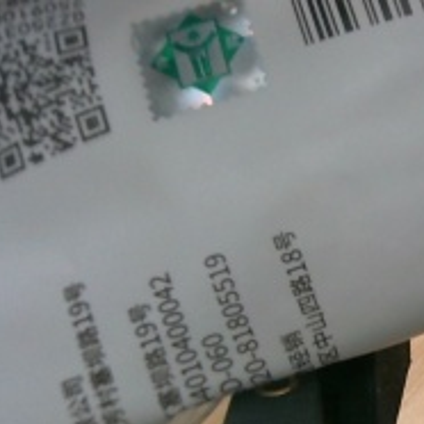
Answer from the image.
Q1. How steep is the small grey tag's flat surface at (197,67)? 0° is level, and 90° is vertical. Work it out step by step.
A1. Normal (right, down, forward): [-0.31, -0.17, -0.94]
Up: [-0.20, -0.89, -0.41]
Result: 54 degrees

